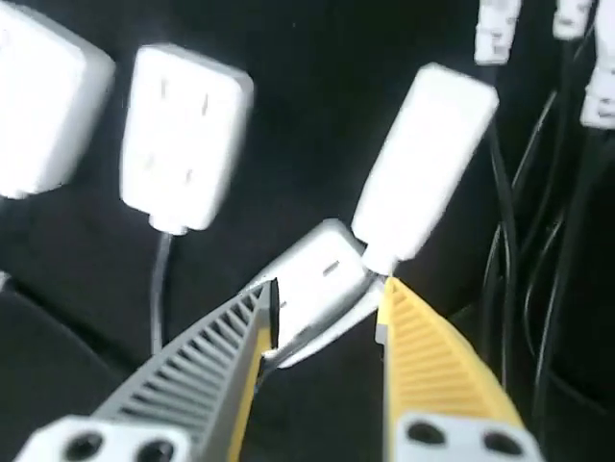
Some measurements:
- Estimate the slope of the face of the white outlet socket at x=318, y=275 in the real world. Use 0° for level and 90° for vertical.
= 1°.
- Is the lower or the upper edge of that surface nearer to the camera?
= The upper edge.
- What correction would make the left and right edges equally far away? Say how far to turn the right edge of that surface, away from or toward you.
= Turn it 3° away from me.
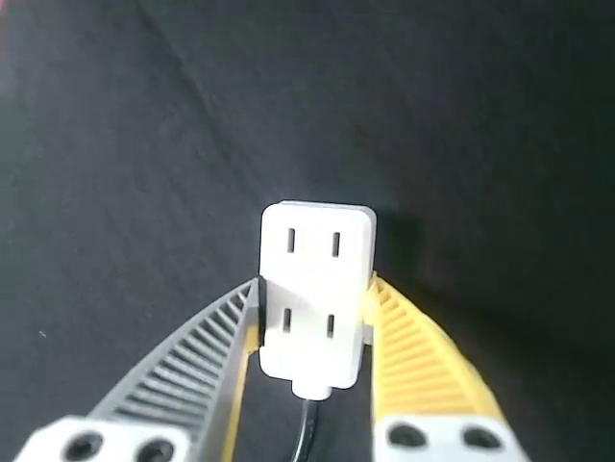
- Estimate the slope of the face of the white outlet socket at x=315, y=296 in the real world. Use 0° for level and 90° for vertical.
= 4°.
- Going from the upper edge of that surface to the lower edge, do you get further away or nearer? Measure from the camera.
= Further away.
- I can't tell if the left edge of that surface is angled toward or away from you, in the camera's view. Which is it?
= Away from me.
